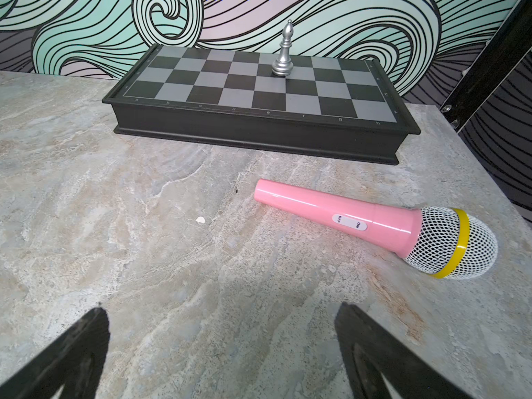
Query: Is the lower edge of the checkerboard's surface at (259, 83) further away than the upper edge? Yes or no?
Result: No
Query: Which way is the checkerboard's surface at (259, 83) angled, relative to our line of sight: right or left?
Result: Right
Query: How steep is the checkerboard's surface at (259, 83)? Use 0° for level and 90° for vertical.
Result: 2°
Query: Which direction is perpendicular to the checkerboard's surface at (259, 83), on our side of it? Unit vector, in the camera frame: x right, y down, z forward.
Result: x=0.16, y=-0.65, z=-0.74
